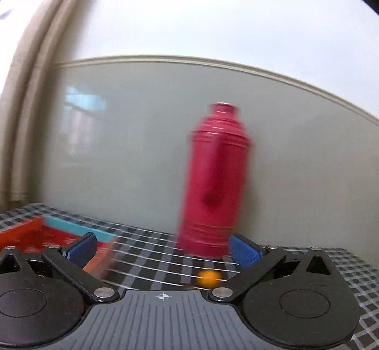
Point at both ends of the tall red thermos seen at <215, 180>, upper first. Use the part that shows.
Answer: <223, 103> and <201, 257>
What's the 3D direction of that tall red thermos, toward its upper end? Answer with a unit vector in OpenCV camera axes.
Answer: [0.13, -0.99, -0.05]
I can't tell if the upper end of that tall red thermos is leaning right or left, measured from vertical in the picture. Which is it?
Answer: Right.
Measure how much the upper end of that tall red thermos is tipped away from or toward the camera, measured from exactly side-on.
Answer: 4° toward the camera.
